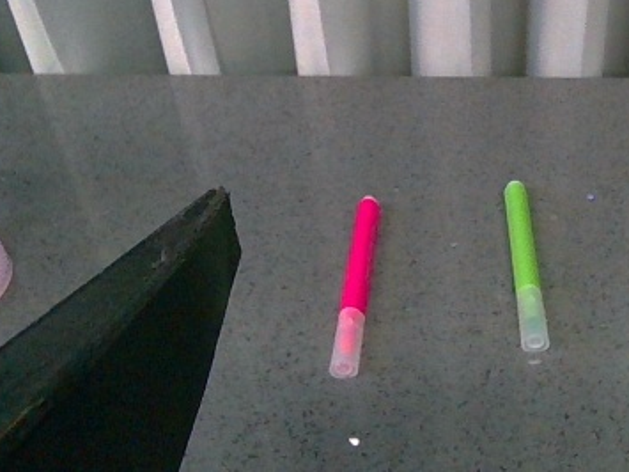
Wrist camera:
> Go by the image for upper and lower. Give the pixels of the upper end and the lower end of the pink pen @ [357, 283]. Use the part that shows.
[371, 196] and [341, 377]
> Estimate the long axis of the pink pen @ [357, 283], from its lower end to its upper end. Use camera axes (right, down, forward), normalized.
(0.16, -0.71, 0.69)
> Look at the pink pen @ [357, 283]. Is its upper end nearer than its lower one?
Nope.
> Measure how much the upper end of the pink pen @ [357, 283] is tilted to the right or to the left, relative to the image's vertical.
Right by 9 deg.
